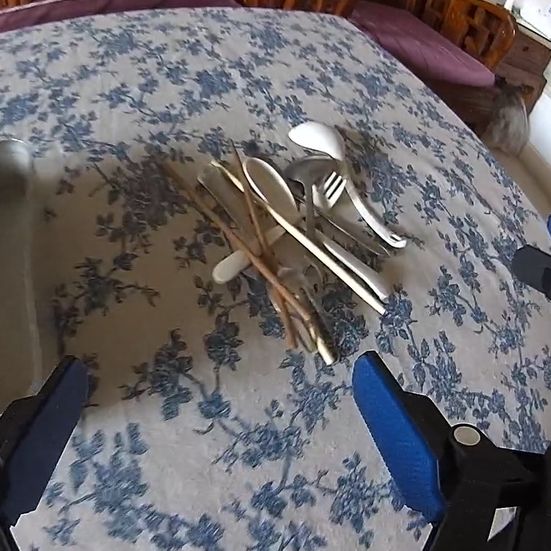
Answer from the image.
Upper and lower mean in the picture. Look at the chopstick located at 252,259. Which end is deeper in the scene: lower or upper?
the upper end
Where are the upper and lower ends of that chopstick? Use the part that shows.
162,163 and 342,355
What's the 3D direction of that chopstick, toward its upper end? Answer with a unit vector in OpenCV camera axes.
x=-0.65, y=-0.69, z=0.31
